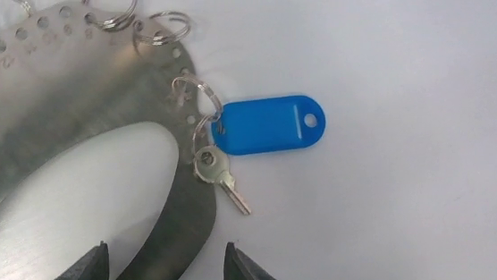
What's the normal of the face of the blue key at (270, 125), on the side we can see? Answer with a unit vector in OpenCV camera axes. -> [0.25, -0.19, -0.95]
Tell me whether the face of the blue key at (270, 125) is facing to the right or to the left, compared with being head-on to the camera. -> Right.
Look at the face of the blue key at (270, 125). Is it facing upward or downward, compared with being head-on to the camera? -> Up.
